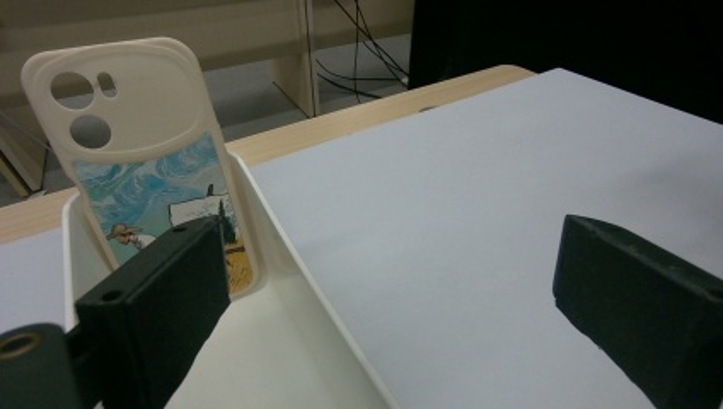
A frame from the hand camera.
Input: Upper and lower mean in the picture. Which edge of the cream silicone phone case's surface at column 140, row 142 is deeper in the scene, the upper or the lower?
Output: the lower edge
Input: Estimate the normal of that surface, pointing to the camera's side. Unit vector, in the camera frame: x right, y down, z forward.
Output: [0.42, 0.33, -0.84]
